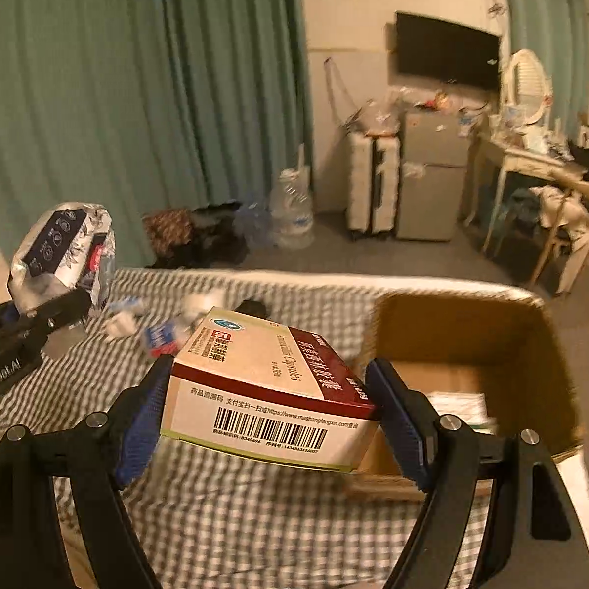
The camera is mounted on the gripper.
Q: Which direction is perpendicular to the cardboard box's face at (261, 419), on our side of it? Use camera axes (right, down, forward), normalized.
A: x=0.14, y=0.11, z=-0.98
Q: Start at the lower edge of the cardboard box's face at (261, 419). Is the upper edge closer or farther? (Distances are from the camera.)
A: Closer.
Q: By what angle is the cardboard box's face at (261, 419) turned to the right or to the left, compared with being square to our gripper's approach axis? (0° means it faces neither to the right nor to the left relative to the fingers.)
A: 4° to the right.
